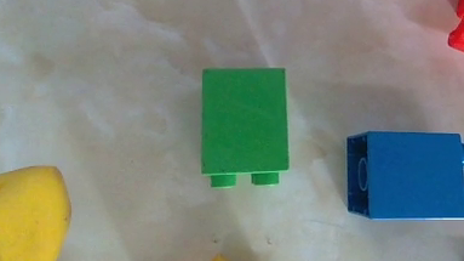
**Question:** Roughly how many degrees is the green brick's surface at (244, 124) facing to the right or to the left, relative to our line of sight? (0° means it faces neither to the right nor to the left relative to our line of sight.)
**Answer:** 2° to the right

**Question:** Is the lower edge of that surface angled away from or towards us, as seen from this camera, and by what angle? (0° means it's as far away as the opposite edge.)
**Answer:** 5° towards us

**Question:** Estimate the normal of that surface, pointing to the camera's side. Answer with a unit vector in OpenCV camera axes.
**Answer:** (0.01, -0.07, -1.00)

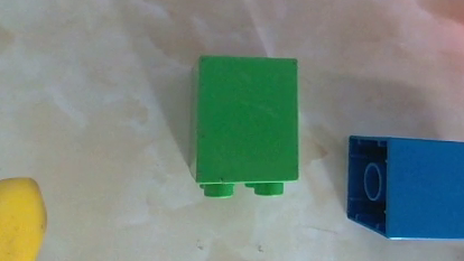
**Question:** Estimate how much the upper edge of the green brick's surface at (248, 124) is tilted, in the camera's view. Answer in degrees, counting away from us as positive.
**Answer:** 0

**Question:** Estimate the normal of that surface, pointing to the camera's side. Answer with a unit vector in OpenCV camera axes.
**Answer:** (0.13, 0.02, -0.99)

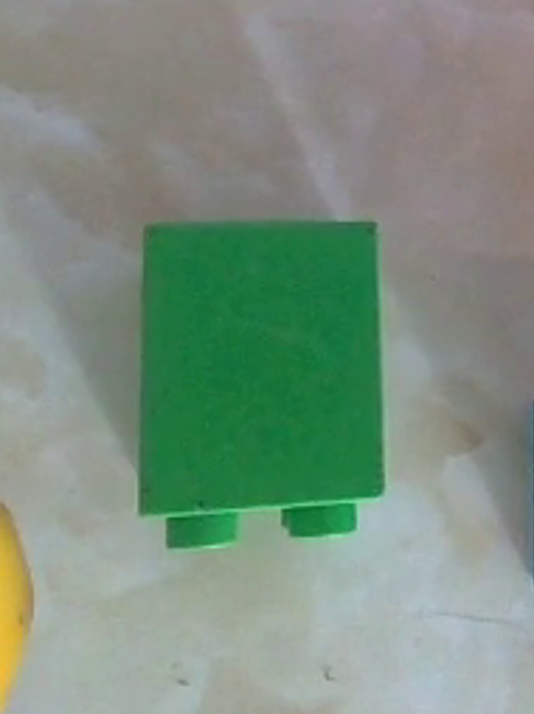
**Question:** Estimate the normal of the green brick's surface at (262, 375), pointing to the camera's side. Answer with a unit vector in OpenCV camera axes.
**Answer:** (0.03, -0.06, -1.00)

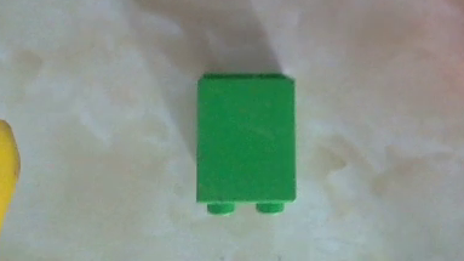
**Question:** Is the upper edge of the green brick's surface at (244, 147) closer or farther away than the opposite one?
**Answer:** closer

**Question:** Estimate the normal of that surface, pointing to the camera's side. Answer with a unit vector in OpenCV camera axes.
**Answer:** (-0.01, 0.16, -0.99)

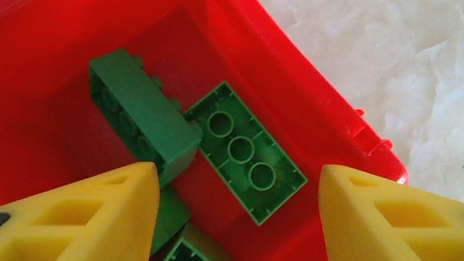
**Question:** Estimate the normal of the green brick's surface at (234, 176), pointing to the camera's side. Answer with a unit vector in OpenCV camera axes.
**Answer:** (-0.01, -0.11, -0.99)

